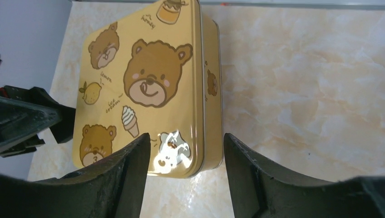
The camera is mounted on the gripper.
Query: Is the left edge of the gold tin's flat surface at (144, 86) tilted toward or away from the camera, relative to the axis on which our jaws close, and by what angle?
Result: Away by 30 deg
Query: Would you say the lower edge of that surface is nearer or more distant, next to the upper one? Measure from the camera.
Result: Nearer
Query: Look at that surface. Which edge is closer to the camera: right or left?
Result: Right
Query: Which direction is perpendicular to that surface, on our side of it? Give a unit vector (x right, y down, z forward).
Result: [-0.49, -0.13, -0.86]
